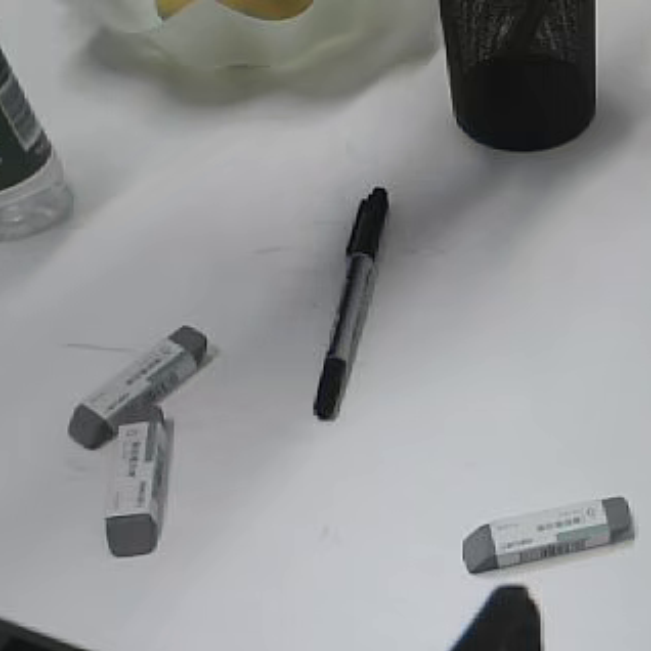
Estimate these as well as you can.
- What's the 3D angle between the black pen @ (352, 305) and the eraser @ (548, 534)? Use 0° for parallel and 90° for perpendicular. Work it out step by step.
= Ends: upper (378, 187); lower (326, 419)
Axis, lower to upper (right, down, forward): x=0.19, y=-0.75, z=0.63
Other ends: right (632, 518); left (462, 551)
Other axis, left to right: x=0.98, y=-0.17, z=-0.08
Result: 75°
